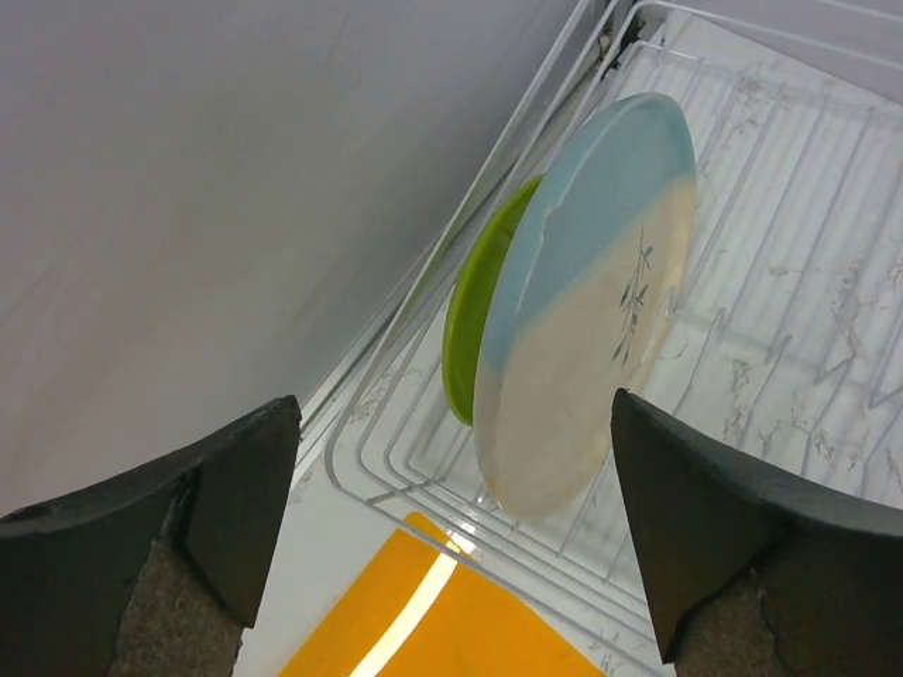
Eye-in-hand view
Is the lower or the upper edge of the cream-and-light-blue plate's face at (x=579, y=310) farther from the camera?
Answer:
lower
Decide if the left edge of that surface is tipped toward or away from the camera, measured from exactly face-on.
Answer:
toward
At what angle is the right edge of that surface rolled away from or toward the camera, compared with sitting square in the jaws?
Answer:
52 deg away
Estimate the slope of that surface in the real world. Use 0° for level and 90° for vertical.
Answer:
73 deg
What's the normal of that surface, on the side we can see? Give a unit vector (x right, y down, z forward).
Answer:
[0.78, 0.32, -0.54]
